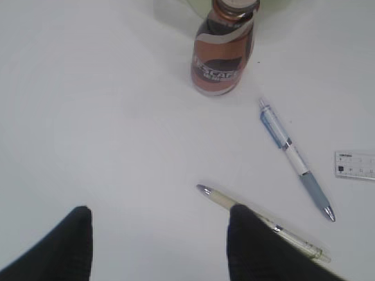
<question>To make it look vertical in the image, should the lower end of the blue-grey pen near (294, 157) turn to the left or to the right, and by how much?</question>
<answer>turn it 33 deg left</answer>
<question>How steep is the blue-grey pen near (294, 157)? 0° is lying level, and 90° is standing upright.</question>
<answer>0 deg</answer>
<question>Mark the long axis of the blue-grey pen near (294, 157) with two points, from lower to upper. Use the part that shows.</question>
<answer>(334, 220) and (257, 100)</answer>
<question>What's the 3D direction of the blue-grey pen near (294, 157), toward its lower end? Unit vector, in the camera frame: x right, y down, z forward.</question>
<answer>[0.48, 0.86, -0.18]</answer>
